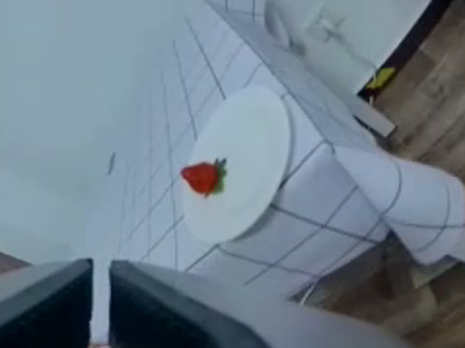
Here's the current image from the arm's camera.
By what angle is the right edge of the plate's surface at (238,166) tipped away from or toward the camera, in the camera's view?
Toward by 52°.

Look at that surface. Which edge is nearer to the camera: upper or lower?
Lower.

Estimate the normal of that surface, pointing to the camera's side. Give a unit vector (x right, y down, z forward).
x=-0.76, y=-0.30, z=-0.58

